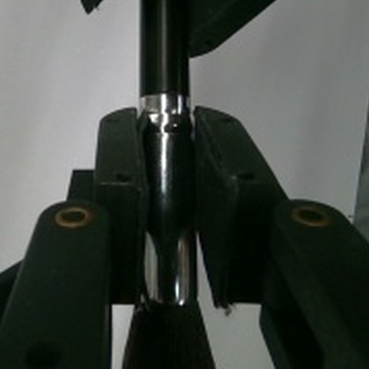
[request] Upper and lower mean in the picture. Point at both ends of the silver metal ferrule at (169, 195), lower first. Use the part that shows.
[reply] (170, 303) and (168, 94)
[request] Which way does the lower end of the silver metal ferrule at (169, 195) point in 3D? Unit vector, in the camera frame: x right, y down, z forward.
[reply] x=0.00, y=1.00, z=0.06
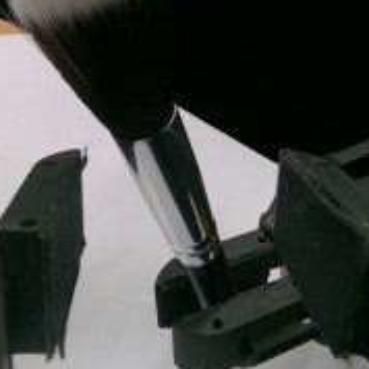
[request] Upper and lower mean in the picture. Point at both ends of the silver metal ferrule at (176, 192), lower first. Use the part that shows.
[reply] (204, 264) and (149, 121)
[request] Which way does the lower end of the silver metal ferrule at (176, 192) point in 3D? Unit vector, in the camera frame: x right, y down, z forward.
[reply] x=0.22, y=0.63, z=0.75
